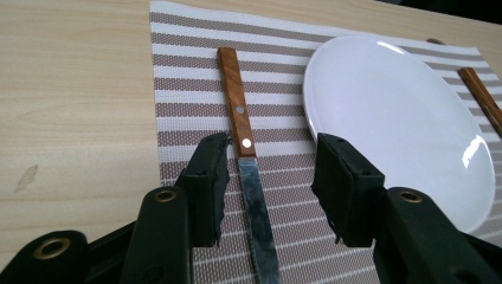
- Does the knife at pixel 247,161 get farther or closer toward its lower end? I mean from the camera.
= closer
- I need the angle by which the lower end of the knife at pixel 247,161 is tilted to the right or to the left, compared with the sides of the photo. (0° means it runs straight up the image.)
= right by 11 degrees
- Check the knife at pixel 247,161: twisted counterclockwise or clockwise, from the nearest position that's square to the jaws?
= CCW
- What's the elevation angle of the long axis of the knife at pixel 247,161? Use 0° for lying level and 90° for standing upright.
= 2 degrees
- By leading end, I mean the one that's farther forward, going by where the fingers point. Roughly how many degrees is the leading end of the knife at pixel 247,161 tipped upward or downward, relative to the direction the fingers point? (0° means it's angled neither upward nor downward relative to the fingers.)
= up by 51 degrees
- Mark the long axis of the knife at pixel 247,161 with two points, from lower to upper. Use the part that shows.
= 271,283 and 224,47
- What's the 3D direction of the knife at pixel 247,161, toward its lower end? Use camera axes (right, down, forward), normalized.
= x=0.19, y=0.92, z=-0.35
